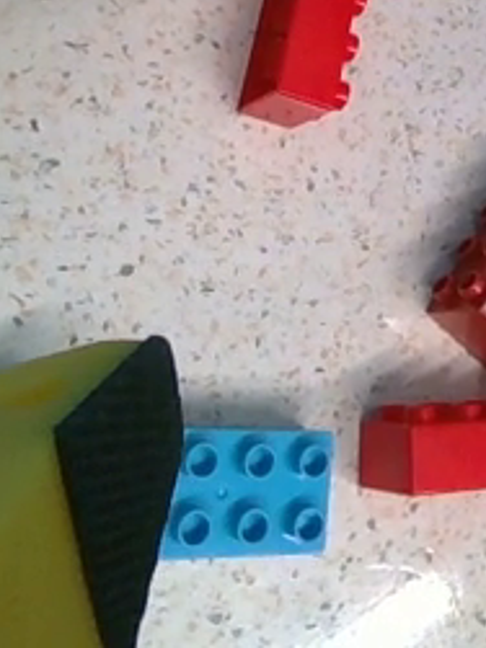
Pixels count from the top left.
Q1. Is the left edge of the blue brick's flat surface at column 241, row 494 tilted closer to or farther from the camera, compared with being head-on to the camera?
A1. closer

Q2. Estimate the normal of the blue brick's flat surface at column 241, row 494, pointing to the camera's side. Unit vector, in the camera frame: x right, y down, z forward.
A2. (0.37, -0.02, -0.93)

